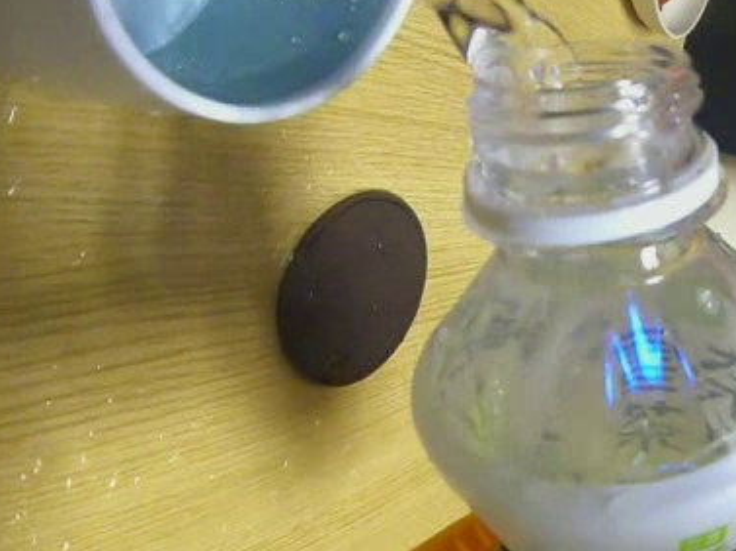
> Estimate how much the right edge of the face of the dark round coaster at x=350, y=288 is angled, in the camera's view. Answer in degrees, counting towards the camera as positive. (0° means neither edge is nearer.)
-44
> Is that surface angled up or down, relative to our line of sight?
down
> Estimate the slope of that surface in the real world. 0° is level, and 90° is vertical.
1 deg
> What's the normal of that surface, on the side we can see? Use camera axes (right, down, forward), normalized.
x=0.68, y=0.30, z=-0.66
